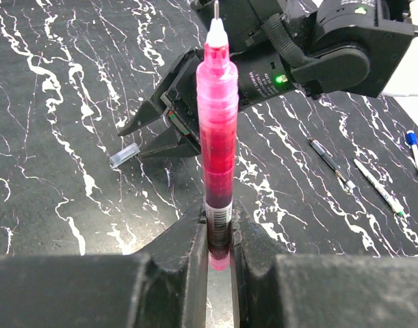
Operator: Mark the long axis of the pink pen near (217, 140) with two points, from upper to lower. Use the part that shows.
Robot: (214, 0) and (220, 270)
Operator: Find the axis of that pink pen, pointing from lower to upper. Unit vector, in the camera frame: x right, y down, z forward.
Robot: (-0.04, -0.69, -0.72)
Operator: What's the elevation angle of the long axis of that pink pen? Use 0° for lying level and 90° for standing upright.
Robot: 64 deg
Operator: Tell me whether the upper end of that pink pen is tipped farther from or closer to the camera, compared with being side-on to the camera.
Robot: Closer to the camera
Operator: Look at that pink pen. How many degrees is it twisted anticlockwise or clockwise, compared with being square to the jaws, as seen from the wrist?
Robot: 0 deg
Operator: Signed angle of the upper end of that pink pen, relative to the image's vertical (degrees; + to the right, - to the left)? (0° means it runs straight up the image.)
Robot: -1
